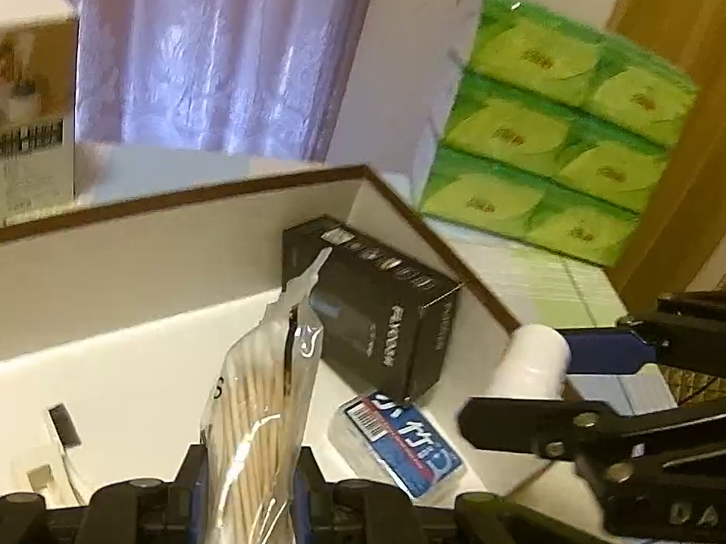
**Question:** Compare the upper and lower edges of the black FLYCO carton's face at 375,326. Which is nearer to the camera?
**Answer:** Upper

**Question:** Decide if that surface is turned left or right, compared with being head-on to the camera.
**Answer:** Left

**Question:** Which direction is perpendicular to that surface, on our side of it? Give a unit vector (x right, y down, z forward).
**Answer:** x=-0.70, y=0.27, z=-0.66

